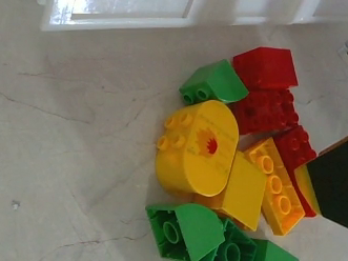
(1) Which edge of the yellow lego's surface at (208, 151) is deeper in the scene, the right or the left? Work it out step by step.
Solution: Normal (right, down, forward): [0.59, -0.14, -0.80]
Result: The right edge
